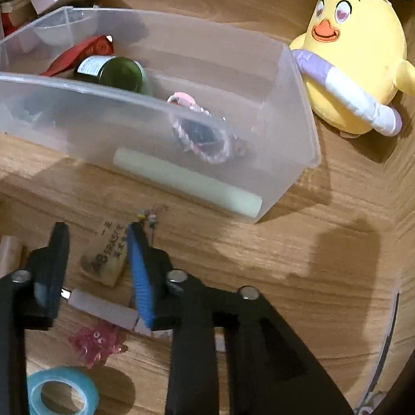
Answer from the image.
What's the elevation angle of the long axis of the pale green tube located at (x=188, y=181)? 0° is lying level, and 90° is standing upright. 3 deg.
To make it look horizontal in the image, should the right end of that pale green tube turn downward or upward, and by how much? Turn it up by 21 deg.
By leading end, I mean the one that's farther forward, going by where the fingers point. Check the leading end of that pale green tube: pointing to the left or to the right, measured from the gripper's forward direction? Left.
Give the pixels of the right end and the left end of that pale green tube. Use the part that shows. (x=260, y=210) and (x=114, y=154)
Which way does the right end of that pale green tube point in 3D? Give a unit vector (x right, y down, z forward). (0.93, 0.36, 0.11)
